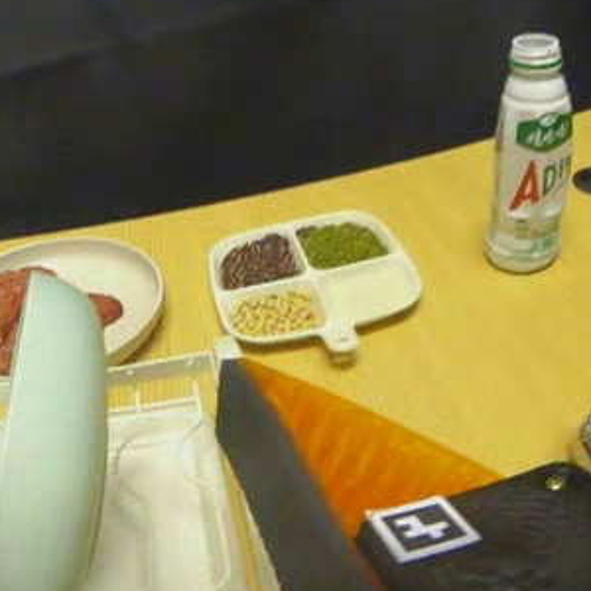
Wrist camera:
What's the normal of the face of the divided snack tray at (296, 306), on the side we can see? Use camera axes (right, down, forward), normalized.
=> [-0.09, -0.74, -0.67]
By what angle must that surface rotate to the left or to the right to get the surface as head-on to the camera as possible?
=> turn it 7° to the right
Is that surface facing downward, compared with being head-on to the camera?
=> no
